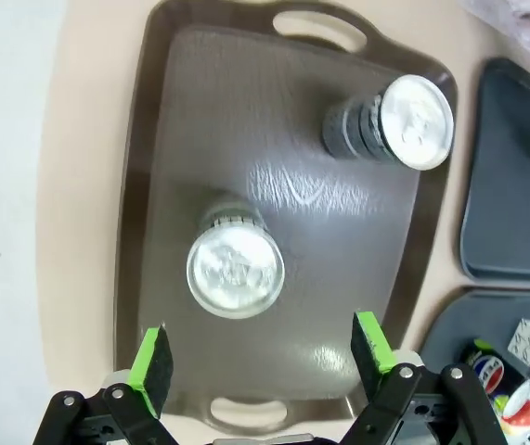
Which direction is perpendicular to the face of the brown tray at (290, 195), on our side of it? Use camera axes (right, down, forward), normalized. x=0.15, y=0.22, z=-0.96
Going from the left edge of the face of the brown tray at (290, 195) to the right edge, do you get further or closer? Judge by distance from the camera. further
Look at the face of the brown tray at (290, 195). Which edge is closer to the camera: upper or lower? upper
